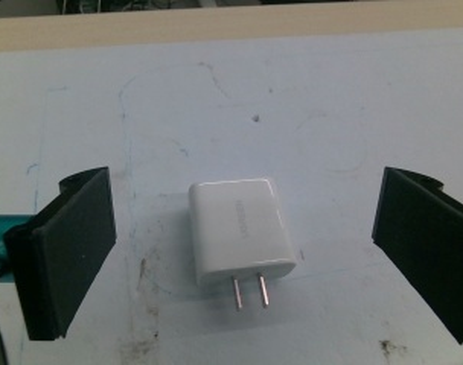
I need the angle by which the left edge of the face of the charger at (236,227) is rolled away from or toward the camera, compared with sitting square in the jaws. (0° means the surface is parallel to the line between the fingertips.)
2 degrees toward
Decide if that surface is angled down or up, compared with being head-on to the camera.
up
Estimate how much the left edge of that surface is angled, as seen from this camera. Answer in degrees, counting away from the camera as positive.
-6
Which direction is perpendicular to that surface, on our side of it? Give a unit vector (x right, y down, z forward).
x=0.08, y=-0.55, z=-0.83
